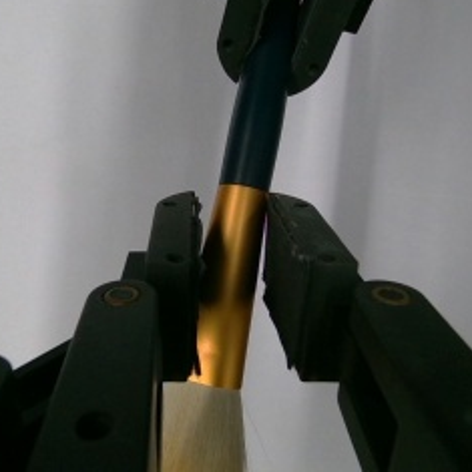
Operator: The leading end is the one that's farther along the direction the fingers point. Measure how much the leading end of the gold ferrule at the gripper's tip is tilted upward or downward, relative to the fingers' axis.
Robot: upward by 70 deg
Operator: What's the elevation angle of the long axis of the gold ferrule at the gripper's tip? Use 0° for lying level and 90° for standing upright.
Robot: 6 deg
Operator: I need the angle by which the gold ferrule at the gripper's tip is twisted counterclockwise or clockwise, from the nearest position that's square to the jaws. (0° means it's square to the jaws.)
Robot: clockwise by 8 deg
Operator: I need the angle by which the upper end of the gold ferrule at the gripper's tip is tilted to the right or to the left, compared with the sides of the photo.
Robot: to the right by 7 deg
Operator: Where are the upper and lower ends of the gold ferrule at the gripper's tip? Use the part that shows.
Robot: 241,185 and 217,386
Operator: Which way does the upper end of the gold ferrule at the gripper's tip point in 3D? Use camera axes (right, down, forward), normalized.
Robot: [0.12, -0.99, 0.03]
